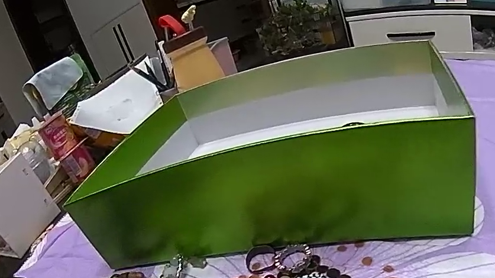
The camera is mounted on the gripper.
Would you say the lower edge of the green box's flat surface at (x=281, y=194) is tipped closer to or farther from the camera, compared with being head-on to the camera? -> Farther.
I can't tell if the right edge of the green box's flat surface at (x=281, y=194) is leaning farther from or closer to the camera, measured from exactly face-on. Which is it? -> Closer.
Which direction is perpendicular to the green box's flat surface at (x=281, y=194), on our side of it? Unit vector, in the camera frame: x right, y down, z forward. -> [-0.28, 0.46, -0.84]
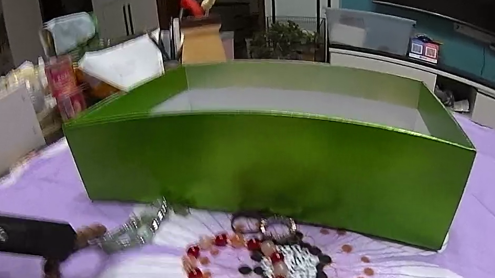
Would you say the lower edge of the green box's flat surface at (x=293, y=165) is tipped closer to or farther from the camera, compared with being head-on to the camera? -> Farther.
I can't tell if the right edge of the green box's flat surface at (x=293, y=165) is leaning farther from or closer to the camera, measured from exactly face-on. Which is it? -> Closer.
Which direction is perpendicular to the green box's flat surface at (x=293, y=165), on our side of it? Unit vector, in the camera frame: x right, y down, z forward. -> [-0.31, 0.39, -0.87]
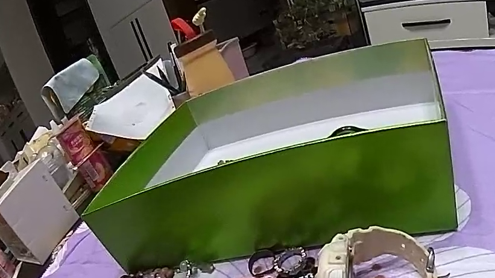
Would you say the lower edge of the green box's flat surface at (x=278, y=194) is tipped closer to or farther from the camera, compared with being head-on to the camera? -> Farther.
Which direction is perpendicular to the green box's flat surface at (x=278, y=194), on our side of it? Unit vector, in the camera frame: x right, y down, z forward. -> [-0.31, 0.49, -0.82]
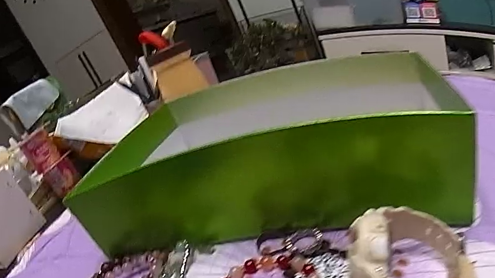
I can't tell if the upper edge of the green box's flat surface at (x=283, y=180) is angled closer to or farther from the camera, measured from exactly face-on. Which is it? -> Closer.
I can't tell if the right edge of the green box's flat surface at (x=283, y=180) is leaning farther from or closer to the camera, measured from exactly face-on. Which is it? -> Closer.
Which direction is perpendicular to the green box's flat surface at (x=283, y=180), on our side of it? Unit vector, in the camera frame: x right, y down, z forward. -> [-0.22, 0.42, -0.88]
